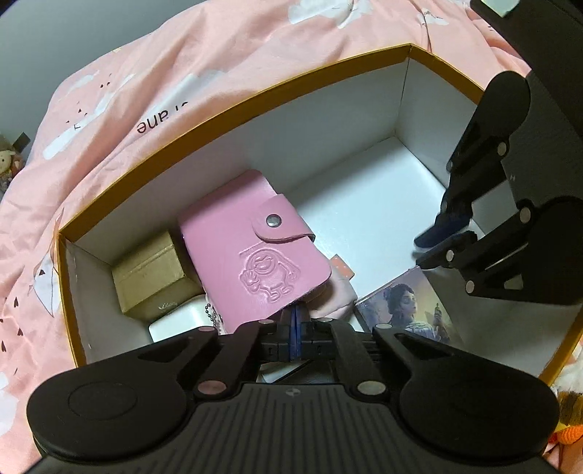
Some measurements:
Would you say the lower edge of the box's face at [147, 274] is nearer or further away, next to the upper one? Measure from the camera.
Nearer
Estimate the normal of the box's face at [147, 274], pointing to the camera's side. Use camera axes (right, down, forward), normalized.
x=-0.06, y=-0.39, z=-0.92
